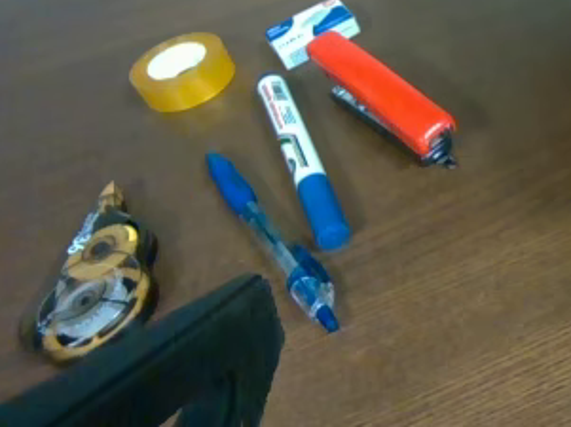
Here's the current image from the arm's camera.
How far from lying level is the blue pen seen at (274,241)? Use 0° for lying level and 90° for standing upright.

1 deg.

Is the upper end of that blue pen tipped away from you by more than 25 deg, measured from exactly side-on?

Yes.

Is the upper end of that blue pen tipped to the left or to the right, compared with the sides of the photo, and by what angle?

38 deg to the left.

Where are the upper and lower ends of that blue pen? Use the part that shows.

(206,154) and (340,326)

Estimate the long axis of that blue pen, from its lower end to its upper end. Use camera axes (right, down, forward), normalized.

x=-0.43, y=-0.55, z=0.72

